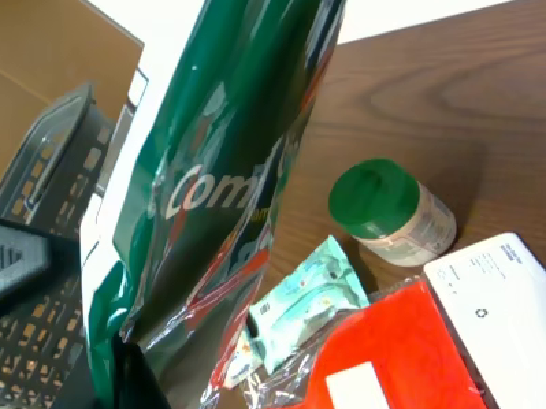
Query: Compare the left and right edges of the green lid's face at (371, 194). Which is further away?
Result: the left edge
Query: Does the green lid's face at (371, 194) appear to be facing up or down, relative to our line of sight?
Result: up
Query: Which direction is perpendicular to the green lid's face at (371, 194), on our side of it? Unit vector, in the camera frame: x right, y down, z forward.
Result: x=-0.59, y=-0.49, z=-0.64
